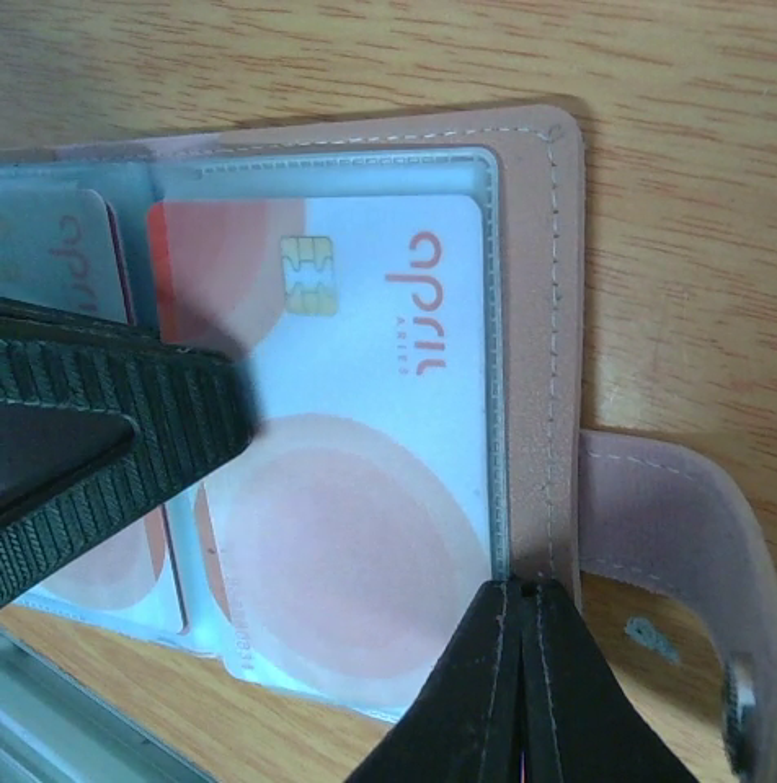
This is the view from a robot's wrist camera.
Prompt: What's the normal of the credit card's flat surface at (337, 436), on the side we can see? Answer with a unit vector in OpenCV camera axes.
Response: (-0.51, 0.28, -0.81)

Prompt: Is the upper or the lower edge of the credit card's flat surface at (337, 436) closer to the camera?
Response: the upper edge

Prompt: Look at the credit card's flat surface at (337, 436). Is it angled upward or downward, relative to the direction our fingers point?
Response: upward

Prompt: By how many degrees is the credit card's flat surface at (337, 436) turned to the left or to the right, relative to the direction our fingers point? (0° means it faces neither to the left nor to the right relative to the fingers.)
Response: 20° to the left

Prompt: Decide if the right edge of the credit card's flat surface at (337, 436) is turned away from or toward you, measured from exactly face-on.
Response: toward me

